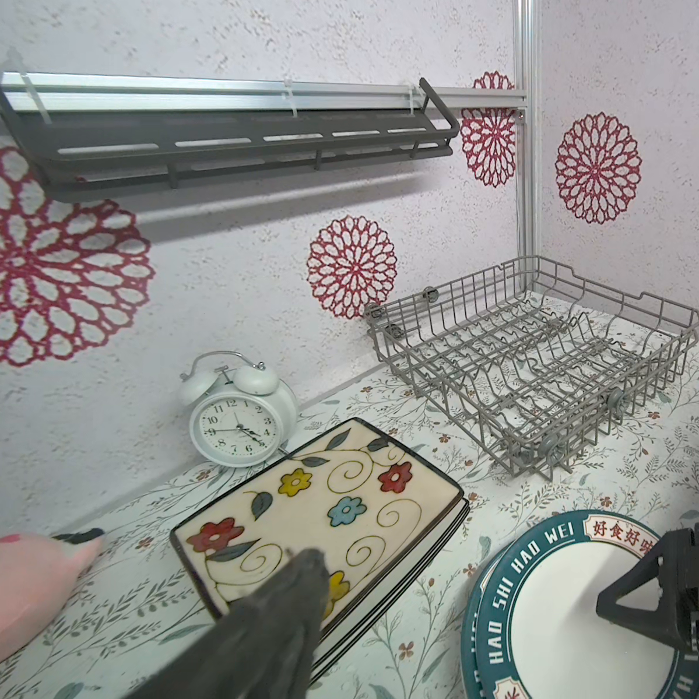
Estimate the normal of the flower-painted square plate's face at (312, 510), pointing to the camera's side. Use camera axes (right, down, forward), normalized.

[-0.21, -0.86, -0.46]

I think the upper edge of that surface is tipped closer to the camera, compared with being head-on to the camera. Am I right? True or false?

False

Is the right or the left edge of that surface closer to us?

Right

